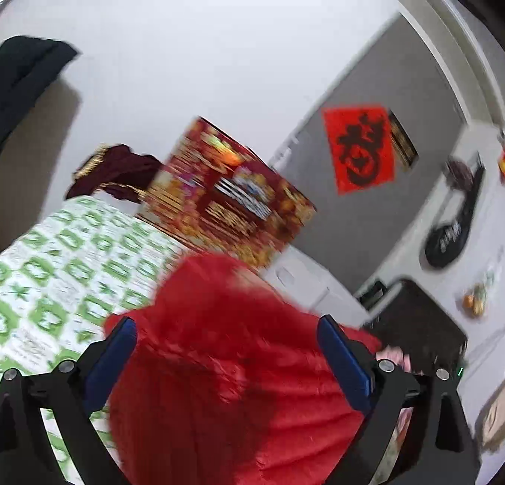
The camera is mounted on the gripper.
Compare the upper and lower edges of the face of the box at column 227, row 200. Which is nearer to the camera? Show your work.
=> Normal (right, down, forward): [0.25, 0.48, -0.84]
Result: upper
